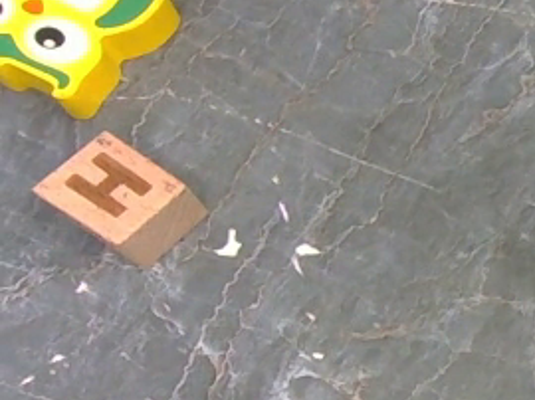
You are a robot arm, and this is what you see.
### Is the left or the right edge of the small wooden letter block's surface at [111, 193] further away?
the left edge

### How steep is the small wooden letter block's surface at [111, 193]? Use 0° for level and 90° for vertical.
1 degree

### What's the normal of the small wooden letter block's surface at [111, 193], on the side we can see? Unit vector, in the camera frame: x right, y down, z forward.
(-0.16, -0.33, -0.93)

